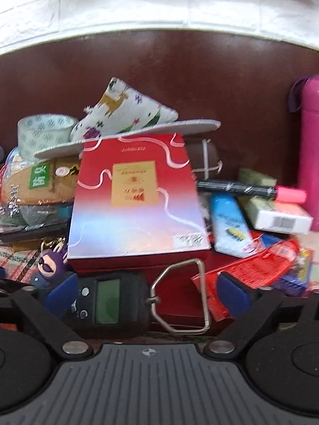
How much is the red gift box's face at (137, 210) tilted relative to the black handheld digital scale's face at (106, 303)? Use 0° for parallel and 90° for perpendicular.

19 deg

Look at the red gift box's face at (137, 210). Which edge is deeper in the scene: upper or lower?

Upper

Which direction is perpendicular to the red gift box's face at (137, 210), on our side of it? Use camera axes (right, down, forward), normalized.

(-0.01, -0.63, -0.78)

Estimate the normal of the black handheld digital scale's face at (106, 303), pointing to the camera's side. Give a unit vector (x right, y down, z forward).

(-0.33, -0.51, -0.79)

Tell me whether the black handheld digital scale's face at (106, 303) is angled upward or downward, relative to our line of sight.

Up

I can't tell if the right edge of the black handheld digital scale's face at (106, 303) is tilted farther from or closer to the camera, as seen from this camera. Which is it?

Closer

